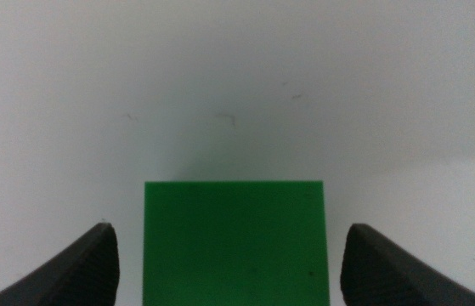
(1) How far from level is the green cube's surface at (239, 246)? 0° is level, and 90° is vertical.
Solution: 3 degrees
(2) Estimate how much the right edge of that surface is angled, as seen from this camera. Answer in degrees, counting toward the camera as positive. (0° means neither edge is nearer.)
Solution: -6
